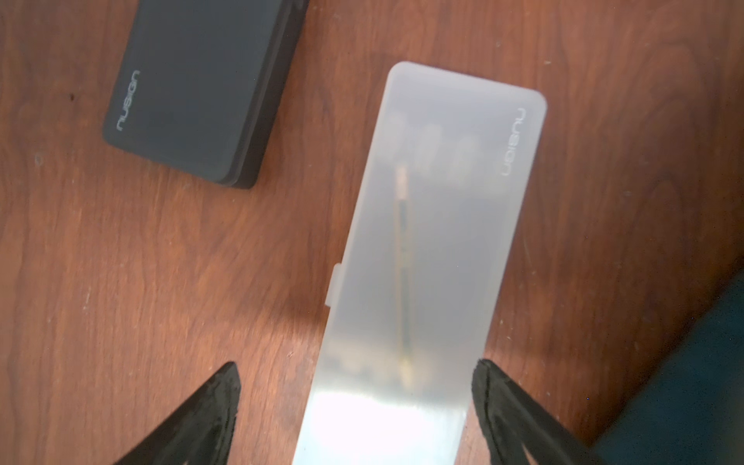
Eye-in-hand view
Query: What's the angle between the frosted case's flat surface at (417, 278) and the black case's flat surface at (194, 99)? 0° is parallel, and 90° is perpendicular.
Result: 4°
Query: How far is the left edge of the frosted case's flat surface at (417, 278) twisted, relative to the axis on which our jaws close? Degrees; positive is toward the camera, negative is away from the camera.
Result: -4
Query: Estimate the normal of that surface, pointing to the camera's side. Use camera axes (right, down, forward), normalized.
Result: (-0.02, -0.03, -1.00)
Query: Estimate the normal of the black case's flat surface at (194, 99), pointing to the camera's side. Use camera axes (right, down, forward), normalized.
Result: (0.04, 0.01, -1.00)
